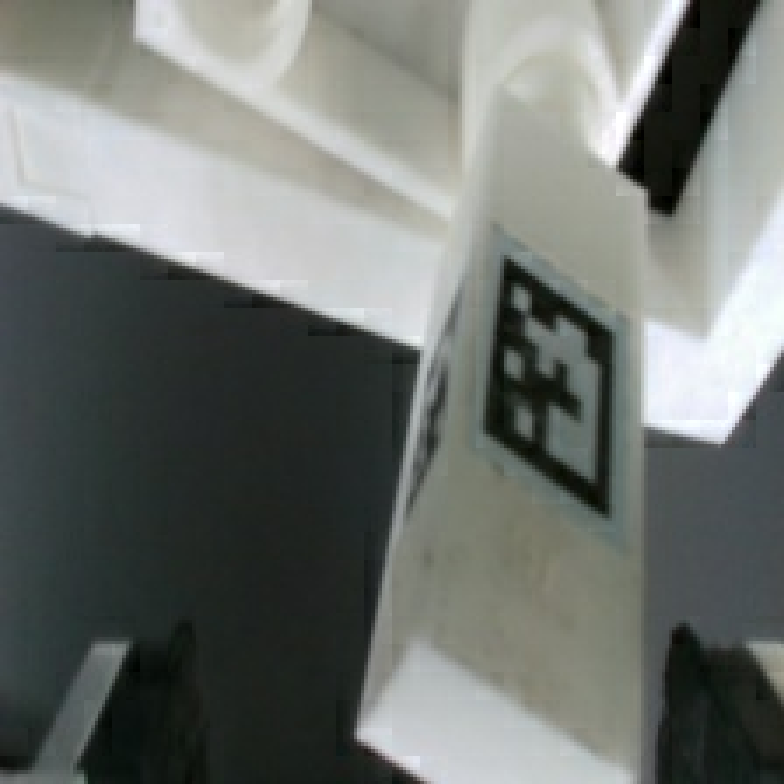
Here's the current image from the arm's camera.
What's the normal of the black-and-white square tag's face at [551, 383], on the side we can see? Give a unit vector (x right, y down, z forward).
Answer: [0.26, -0.51, -0.82]
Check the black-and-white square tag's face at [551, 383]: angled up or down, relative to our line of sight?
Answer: up
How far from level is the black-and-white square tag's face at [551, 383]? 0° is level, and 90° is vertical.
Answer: 77°
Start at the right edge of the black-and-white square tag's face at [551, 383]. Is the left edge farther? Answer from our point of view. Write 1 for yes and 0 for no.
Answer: 0
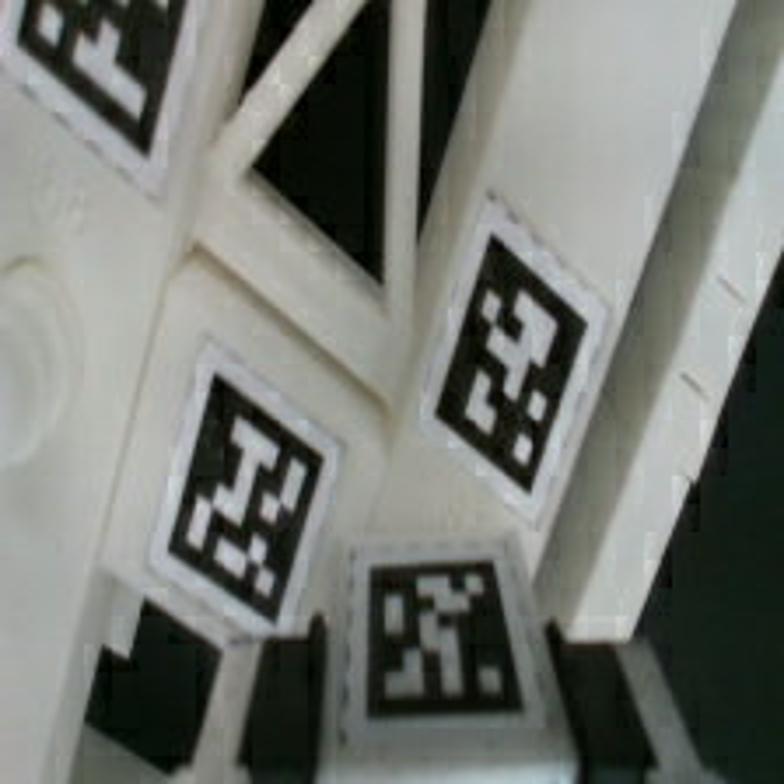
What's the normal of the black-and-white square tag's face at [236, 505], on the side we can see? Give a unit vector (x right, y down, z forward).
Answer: [0.09, 0.29, -0.95]
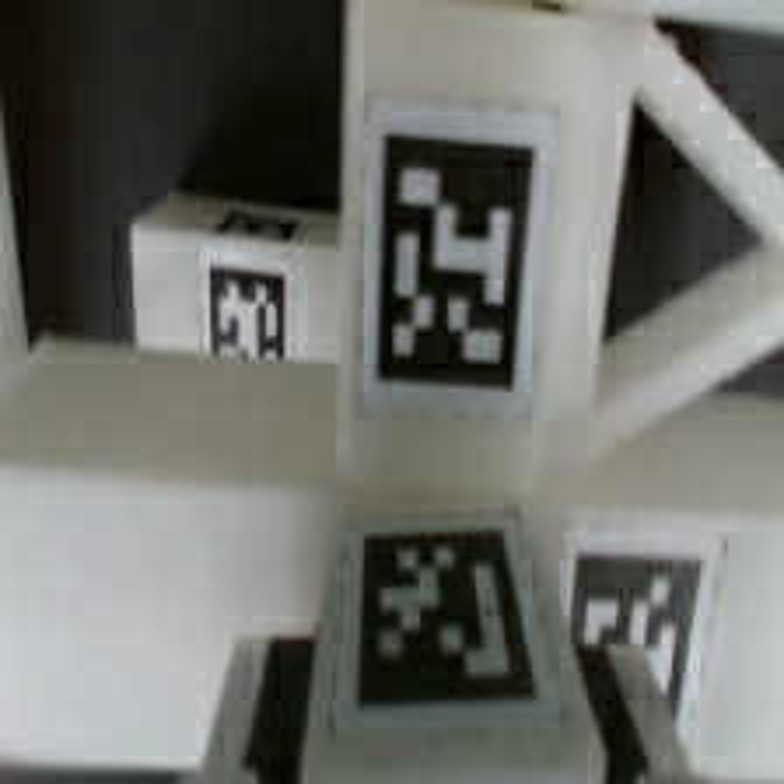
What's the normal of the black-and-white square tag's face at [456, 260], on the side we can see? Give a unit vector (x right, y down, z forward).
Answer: [-0.01, 0.40, -0.92]
